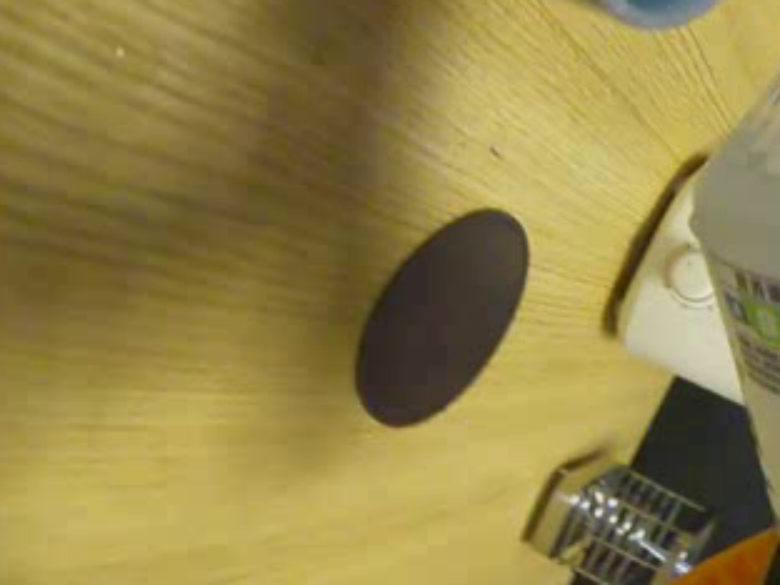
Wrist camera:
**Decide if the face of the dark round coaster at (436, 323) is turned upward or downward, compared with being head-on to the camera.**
Downward.

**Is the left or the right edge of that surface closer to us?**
The left edge.

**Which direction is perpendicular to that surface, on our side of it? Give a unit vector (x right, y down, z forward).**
(0.70, 0.47, -0.54)

